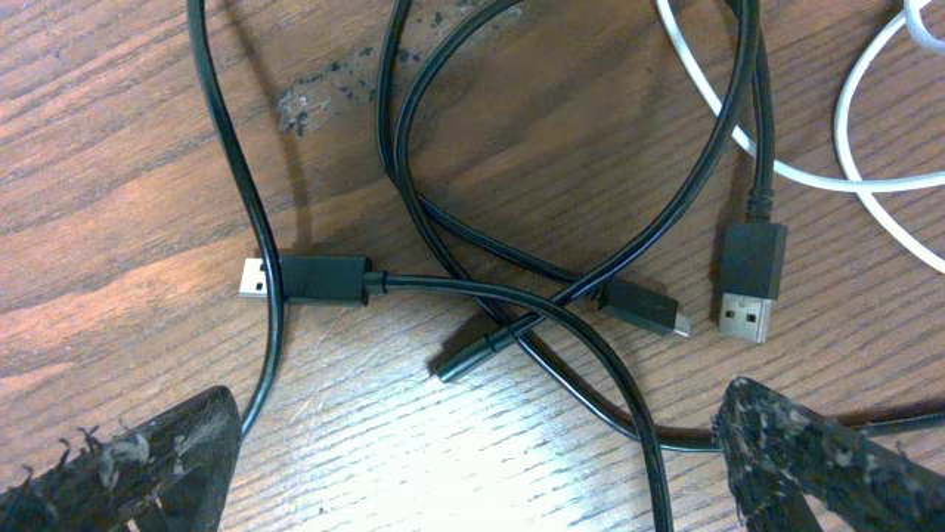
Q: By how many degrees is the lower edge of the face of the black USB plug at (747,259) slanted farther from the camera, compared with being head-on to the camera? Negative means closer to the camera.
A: -5
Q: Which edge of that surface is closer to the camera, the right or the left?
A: right
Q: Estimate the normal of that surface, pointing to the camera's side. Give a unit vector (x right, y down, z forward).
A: [-0.73, -0.08, -0.68]
